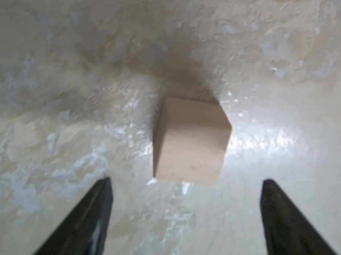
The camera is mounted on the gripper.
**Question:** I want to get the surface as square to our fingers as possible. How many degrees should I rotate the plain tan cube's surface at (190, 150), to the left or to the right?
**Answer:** turn it left by 7°

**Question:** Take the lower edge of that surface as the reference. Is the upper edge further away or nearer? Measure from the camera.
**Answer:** nearer

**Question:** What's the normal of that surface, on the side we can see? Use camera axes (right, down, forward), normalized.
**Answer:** x=0.07, y=0.55, z=-0.83

